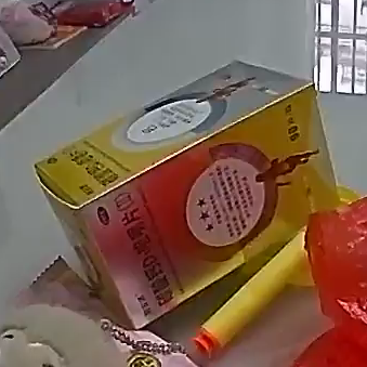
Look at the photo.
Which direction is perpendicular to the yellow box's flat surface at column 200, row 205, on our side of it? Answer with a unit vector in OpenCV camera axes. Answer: [0.45, 0.27, -0.85]
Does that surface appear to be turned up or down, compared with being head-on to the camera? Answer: Down
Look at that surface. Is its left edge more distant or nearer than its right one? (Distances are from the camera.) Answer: Nearer
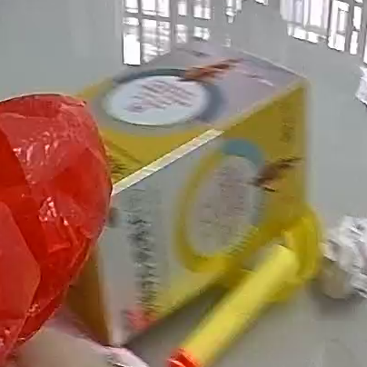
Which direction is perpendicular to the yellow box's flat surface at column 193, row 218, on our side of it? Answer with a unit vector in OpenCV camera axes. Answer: [0.65, 0.37, -0.66]
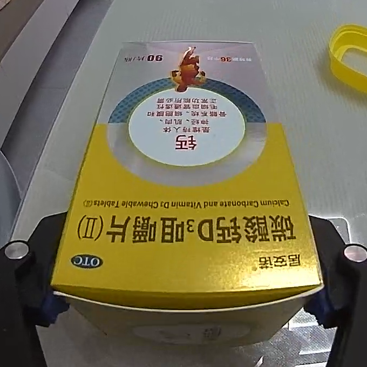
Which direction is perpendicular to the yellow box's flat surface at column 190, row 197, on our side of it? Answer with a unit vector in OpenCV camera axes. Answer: [-0.01, -0.61, -0.79]
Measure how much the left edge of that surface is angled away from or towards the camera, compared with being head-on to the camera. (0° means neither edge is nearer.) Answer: 0°
